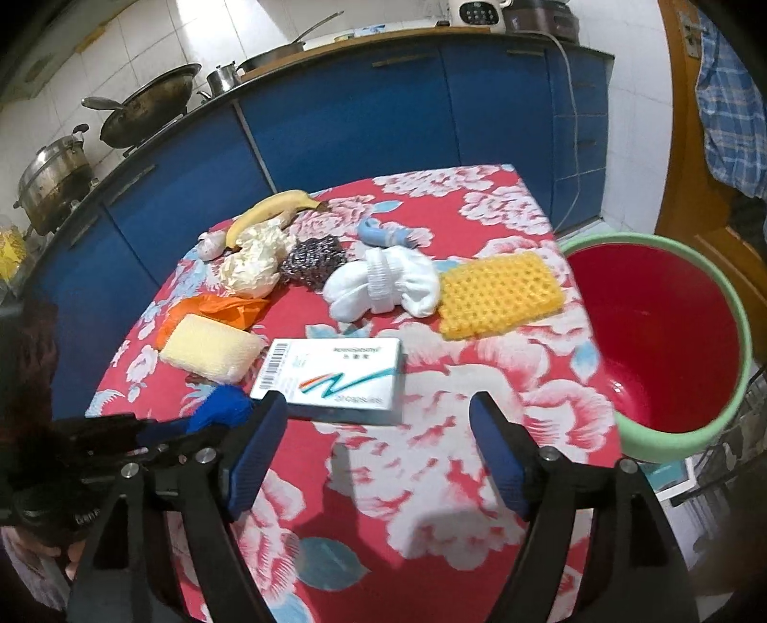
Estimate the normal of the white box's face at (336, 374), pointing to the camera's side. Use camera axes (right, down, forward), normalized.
(-0.19, -0.67, -0.72)
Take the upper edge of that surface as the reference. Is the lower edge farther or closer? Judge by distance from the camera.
Closer.
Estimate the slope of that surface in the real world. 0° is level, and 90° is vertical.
4 deg.
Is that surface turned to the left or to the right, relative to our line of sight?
Left.
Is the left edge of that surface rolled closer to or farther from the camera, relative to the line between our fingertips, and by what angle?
Farther by 11 deg.
